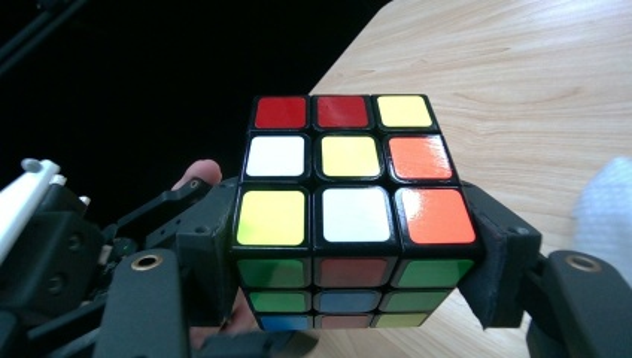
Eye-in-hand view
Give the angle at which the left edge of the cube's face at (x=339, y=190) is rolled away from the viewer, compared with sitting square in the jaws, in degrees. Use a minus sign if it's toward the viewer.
0
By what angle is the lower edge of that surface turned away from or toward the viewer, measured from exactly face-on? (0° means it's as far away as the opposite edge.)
34 degrees toward
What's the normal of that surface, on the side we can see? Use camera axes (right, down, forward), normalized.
(0.01, -0.58, -0.81)
